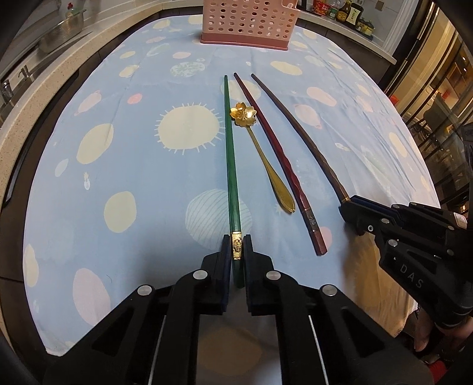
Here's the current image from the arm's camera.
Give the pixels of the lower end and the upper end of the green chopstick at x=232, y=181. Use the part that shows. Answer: x=240, y=288 and x=225, y=75
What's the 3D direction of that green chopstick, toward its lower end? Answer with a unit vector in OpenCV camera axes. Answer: x=0.07, y=0.91, z=-0.42
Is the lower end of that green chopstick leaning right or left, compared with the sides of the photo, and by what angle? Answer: 4 degrees right
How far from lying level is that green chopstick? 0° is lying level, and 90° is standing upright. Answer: 2 degrees
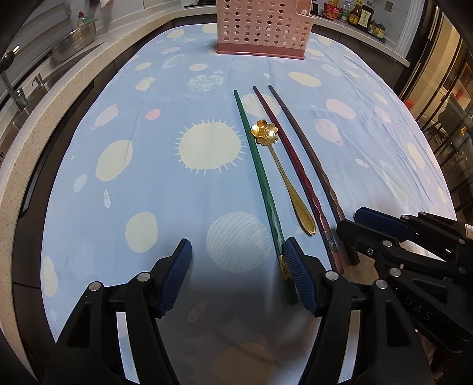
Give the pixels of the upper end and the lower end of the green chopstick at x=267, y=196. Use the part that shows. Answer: x=235, y=90 and x=292, y=304
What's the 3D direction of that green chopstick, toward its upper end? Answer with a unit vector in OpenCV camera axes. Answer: x=-0.18, y=-0.89, z=0.42
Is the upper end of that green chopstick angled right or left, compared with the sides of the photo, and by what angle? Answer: 15 degrees left
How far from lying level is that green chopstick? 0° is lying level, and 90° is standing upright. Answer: 0 degrees
